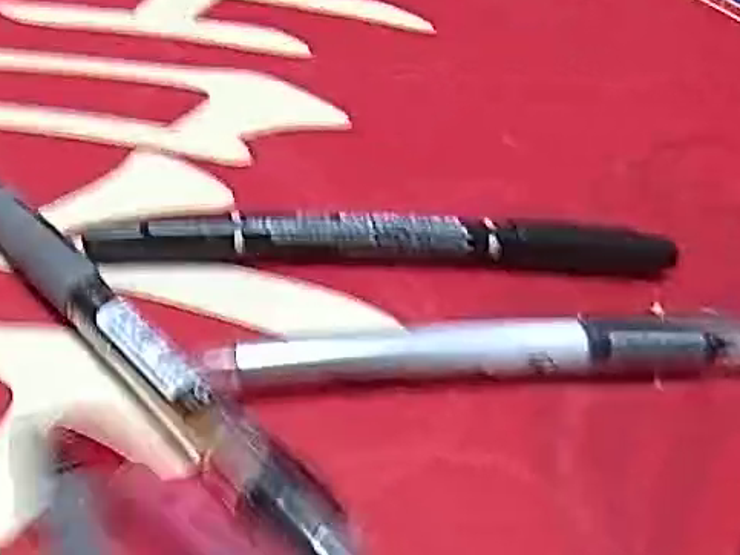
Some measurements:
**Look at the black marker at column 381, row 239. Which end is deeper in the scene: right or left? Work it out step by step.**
Ends: left column 82, row 241; right column 677, row 261
Axis, right to left (right, down, forward): (-0.96, -0.01, -0.27)
Result: right

